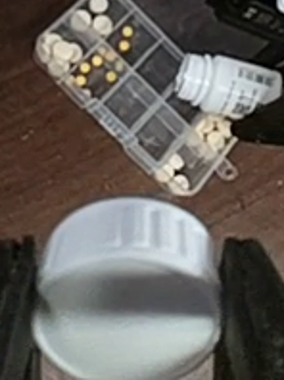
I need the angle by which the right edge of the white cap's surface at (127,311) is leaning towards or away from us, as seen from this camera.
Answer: towards by 3°
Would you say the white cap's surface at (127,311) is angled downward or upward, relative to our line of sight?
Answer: down
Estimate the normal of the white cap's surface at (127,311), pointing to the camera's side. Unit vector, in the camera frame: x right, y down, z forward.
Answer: (-0.03, 0.44, -0.90)
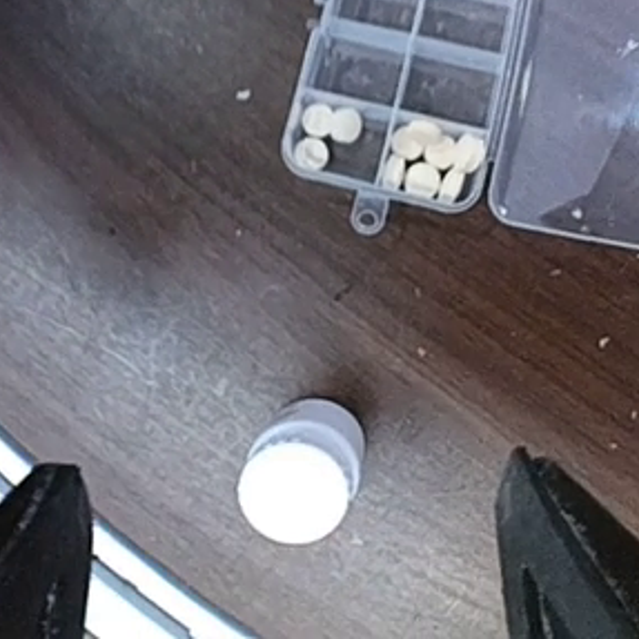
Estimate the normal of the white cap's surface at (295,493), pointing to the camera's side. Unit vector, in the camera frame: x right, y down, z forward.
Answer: (-0.08, 0.02, -1.00)
